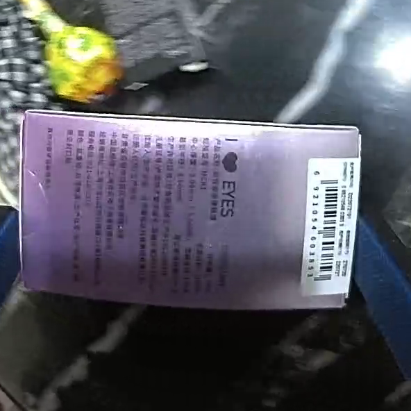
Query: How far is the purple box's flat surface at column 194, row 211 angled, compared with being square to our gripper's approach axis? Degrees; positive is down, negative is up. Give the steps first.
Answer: Normal (right, down, forward): (0.02, 0.18, -0.98)
Fingers: (-0.04, -0.51, 0.86)
Result: -20
